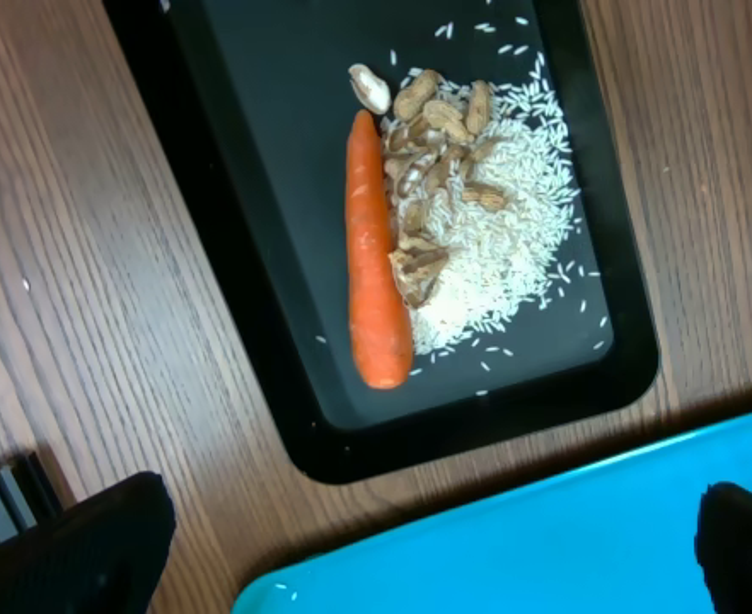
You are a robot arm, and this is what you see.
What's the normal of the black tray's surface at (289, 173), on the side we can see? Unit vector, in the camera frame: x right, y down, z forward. (-0.13, 0.24, -0.96)
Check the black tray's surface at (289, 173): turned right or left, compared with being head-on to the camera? left
